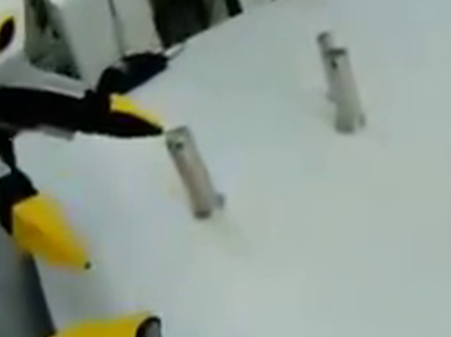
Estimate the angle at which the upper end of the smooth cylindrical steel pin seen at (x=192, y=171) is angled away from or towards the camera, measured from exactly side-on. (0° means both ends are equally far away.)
towards by 30°

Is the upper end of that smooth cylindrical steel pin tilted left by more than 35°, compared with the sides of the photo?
no

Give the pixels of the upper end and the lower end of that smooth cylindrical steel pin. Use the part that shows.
(x=174, y=128) and (x=211, y=214)

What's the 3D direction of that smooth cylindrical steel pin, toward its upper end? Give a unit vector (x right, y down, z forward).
(-0.32, -0.80, -0.51)

